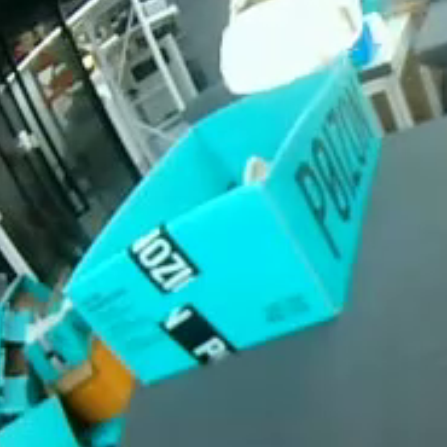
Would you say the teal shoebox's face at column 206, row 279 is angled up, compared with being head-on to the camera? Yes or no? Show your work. Normal (right, down, forward): [-0.29, 0.53, -0.79]
Result: no
